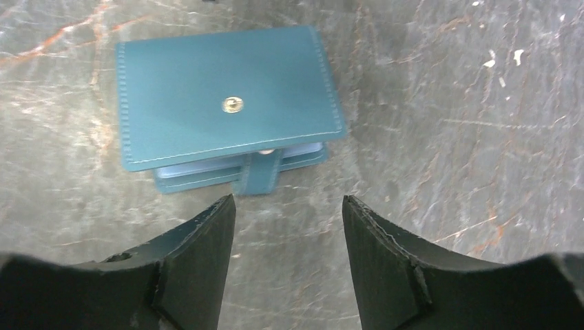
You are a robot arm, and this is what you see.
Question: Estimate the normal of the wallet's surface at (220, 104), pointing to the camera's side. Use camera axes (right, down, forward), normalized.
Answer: (0.14, -0.31, -0.94)

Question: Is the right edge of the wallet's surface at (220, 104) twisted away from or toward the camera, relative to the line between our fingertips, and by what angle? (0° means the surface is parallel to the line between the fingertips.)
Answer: away by 8°

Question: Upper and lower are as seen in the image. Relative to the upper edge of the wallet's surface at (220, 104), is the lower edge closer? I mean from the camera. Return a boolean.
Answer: true

